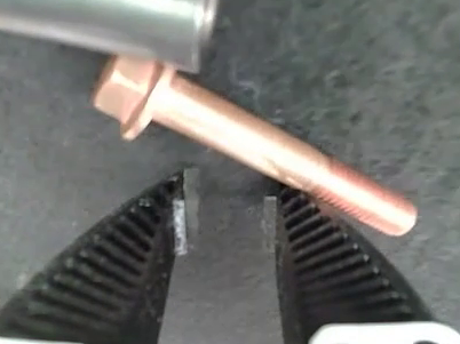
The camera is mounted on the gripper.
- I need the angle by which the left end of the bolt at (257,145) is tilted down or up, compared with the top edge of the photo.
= up by 26 degrees
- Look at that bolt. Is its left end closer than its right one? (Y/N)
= Y
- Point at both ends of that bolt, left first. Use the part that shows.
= (104,69) and (415,223)
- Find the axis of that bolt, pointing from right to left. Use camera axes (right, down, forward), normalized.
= [-0.87, -0.41, -0.28]
